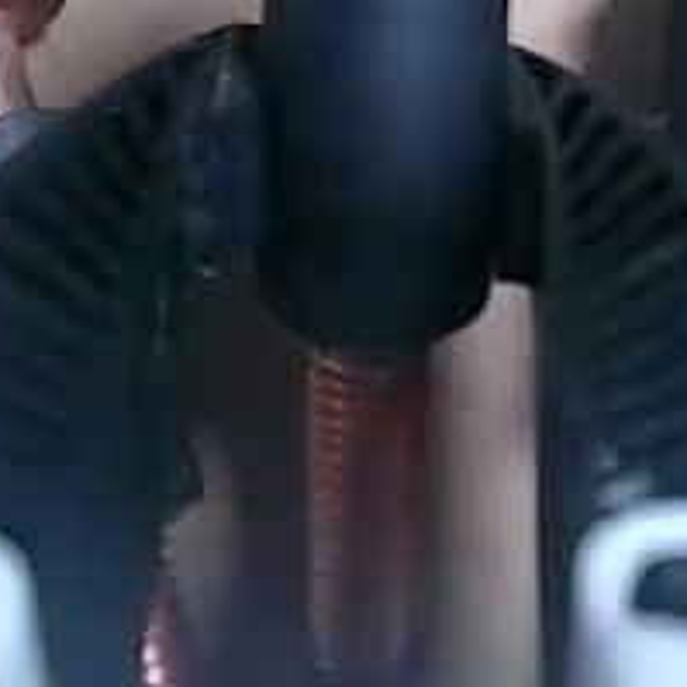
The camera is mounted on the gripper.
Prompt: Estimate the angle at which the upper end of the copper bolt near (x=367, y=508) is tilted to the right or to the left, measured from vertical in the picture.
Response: 0 degrees

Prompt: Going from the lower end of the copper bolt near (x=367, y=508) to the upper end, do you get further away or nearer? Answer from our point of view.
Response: nearer

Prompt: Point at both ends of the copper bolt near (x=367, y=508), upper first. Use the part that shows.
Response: (x=366, y=349) and (x=368, y=681)

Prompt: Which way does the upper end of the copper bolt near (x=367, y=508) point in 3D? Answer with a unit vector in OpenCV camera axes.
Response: [-0.01, -0.99, -0.13]

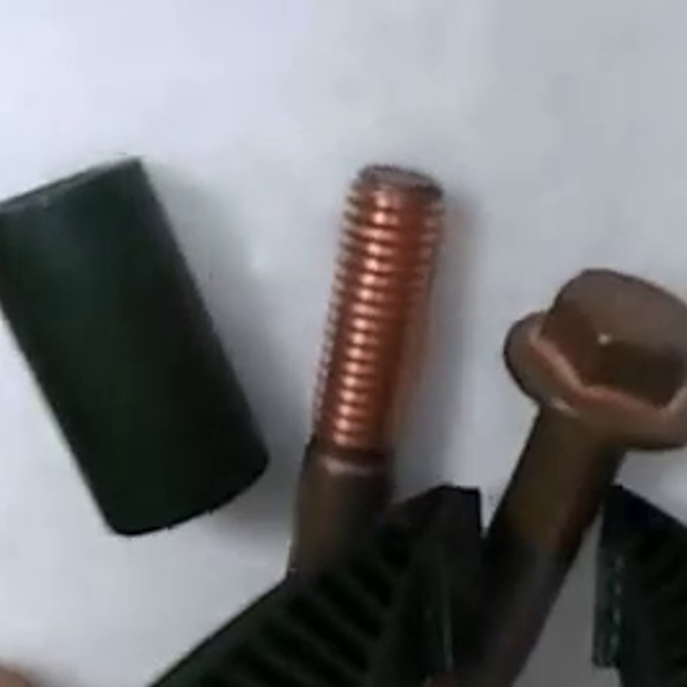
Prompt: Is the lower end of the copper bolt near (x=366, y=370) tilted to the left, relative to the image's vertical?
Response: yes

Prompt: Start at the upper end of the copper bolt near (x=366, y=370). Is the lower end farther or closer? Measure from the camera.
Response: farther

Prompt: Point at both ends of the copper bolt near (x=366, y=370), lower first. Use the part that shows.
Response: (x=328, y=575) and (x=403, y=168)

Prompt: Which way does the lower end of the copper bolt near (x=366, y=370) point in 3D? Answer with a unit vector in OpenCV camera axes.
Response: [-0.16, 0.93, 0.34]

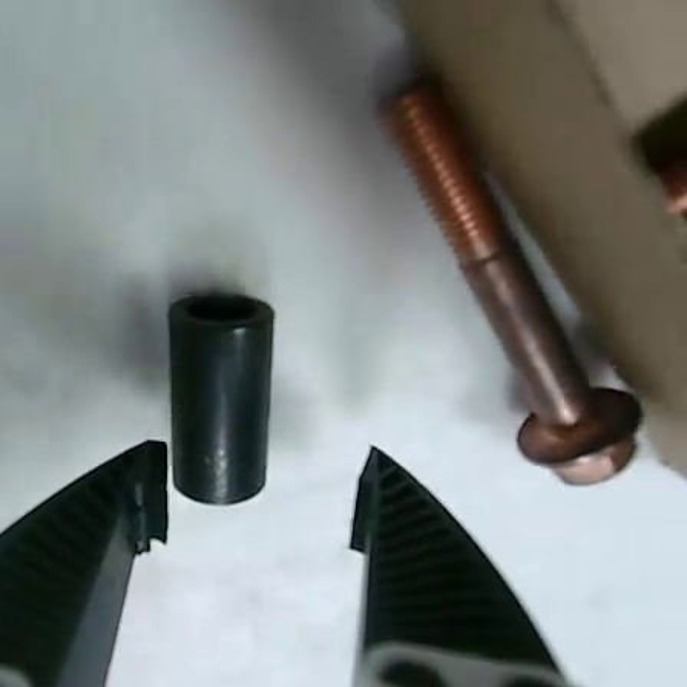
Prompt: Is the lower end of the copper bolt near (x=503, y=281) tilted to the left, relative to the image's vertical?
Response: no

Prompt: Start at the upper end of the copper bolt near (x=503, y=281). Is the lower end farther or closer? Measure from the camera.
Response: farther

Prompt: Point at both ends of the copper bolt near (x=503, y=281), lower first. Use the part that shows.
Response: (x=605, y=479) and (x=405, y=91)

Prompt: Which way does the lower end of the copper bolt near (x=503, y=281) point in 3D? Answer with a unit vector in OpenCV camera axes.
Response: [0.48, 0.81, 0.32]

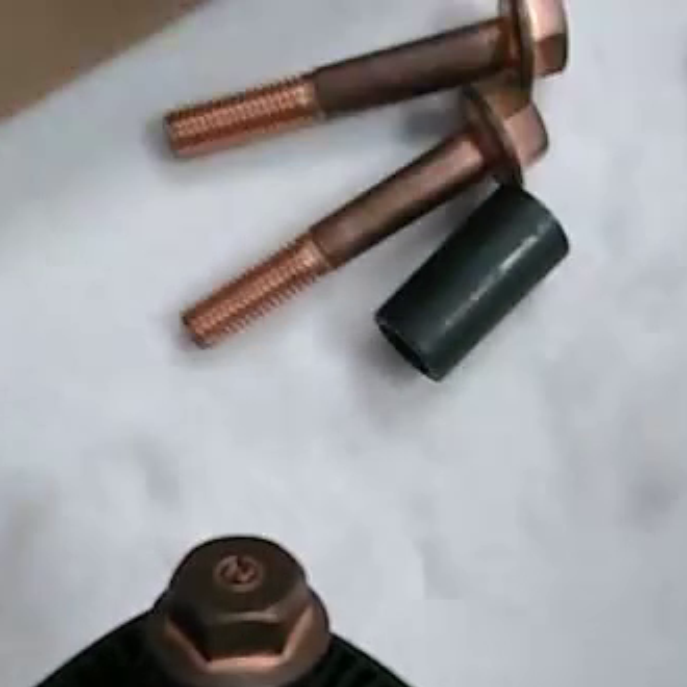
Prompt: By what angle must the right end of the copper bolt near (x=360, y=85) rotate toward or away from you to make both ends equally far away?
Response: turn it 2 degrees away from me

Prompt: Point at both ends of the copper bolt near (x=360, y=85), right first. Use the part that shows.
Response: (x=567, y=28) and (x=167, y=137)

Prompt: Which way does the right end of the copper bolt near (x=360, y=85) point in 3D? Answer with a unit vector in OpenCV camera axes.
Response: [0.97, -0.21, -0.09]

